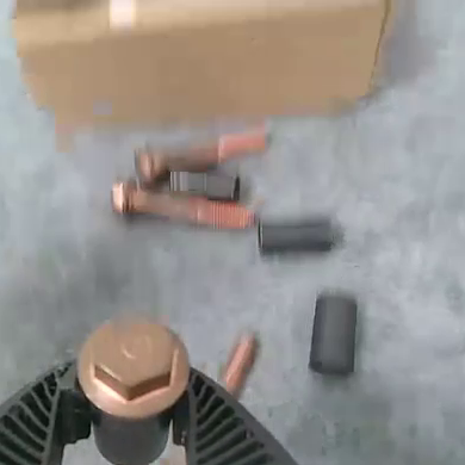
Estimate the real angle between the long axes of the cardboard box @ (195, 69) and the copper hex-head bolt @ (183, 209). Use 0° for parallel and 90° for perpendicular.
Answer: 11°
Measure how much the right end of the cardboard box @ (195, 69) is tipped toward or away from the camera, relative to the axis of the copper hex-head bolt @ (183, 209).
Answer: away by 9°
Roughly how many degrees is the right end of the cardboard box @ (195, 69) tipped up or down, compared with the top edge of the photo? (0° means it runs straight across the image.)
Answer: up by 1°
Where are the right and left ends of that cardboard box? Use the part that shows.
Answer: (381, 66) and (17, 72)
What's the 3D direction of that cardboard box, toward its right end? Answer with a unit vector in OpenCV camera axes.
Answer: [1.00, 0.03, -0.02]
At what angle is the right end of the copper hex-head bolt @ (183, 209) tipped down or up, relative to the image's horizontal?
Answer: down by 10°
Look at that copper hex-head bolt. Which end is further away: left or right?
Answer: left
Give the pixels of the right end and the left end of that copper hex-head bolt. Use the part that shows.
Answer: (256, 222) and (111, 195)
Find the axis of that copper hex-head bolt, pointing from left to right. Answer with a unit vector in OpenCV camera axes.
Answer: [0.97, 0.19, -0.14]
